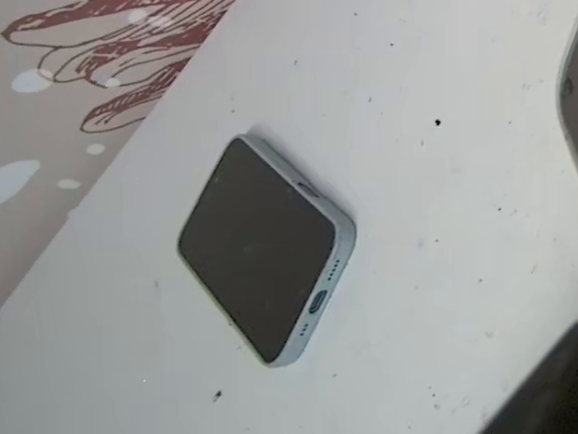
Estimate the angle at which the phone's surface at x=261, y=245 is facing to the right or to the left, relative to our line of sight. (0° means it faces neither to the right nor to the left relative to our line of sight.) 61° to the left.
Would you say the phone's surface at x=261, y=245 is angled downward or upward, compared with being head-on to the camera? Upward.
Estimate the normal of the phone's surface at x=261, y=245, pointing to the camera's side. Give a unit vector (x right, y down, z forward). (-0.86, -0.16, -0.49)
